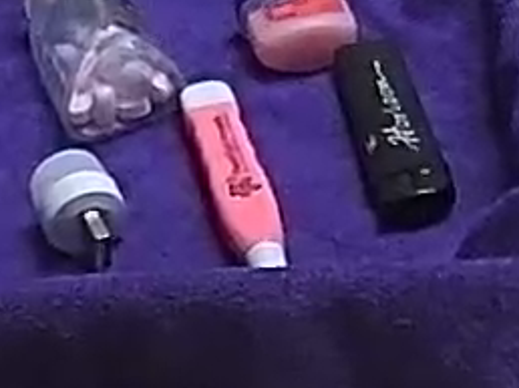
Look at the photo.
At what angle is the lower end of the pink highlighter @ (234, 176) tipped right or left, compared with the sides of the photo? Right by 20°
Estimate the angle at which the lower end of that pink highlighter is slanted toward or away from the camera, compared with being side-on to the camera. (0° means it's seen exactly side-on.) Toward by 49°
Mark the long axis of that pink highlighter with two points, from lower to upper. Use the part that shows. (269, 271) and (199, 82)
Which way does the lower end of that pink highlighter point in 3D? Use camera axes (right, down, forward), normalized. (0.24, 0.63, -0.74)
